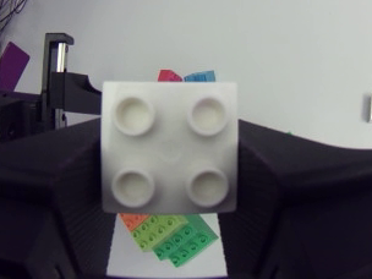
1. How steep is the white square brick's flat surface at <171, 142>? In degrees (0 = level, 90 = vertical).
39°
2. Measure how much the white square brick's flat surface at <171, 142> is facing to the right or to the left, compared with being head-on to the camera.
to the right by 2°
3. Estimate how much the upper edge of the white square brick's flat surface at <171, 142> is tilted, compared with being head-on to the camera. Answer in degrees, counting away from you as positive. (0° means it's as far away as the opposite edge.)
-9
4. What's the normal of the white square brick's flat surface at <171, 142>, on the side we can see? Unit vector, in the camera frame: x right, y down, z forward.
(0.08, 0.15, -0.99)
